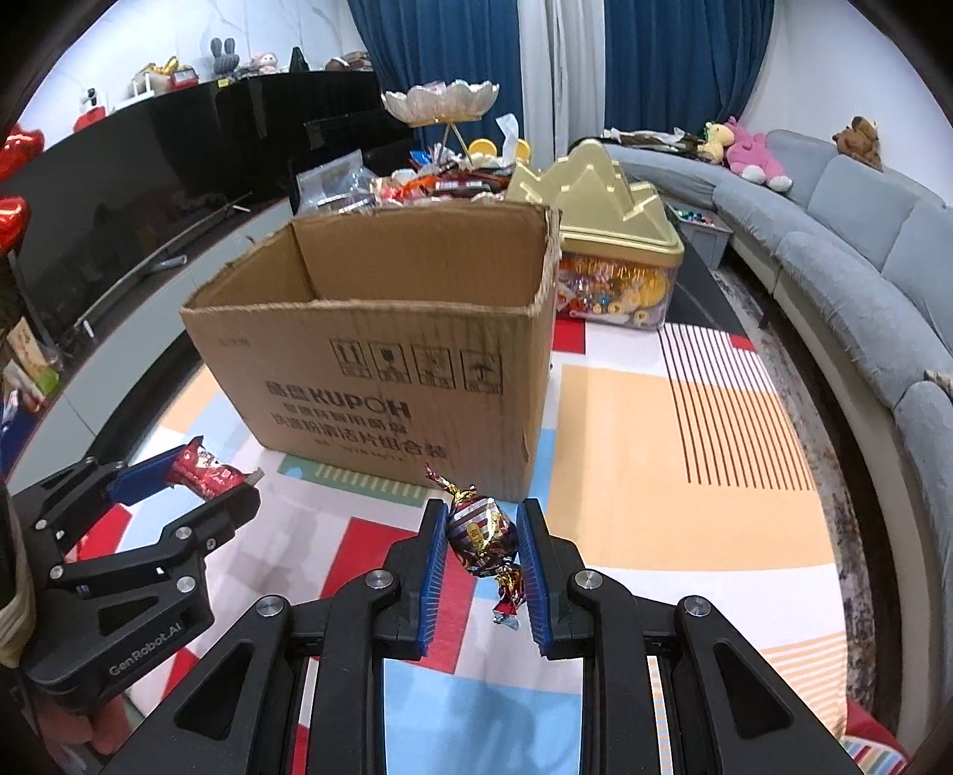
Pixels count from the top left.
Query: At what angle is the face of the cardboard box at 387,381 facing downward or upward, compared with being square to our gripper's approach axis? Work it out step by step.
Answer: Normal (right, down, forward): x=-0.24, y=0.70, z=-0.67
Fingers: x=0.01, y=-0.20, z=0.98
Result: Down by 35 deg
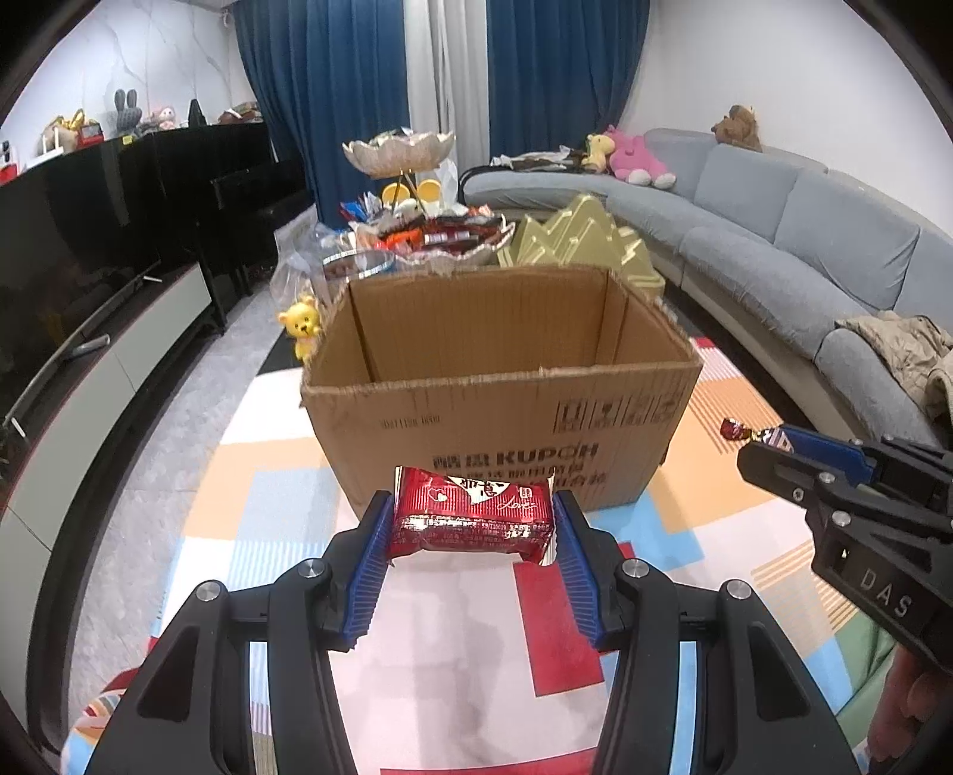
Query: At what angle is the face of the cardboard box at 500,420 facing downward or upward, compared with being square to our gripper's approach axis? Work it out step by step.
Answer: Normal (right, down, forward): x=0.08, y=0.65, z=-0.76
Fingers: x=-0.02, y=-0.22, z=0.98
Result: Down by 28 deg
